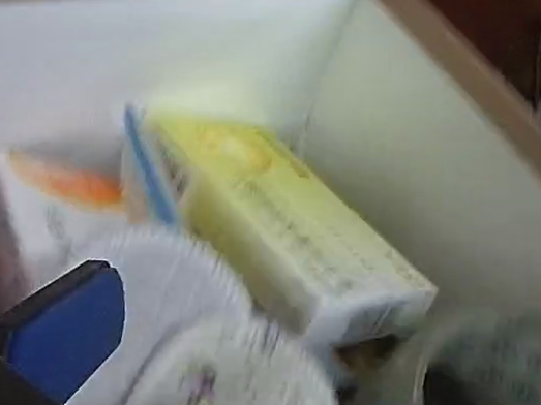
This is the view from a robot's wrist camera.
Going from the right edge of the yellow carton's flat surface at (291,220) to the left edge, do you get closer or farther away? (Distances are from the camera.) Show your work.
Normal (right, down, forward): (0.40, -0.81, -0.44)
Result: Closer.
